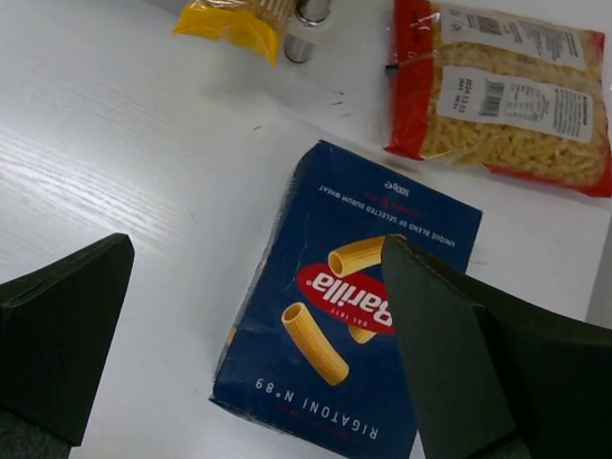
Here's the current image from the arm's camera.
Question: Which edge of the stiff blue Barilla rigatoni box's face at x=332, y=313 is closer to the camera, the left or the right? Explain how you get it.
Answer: Normal (right, down, forward): (0.16, -0.11, -0.98)
Result: the left edge

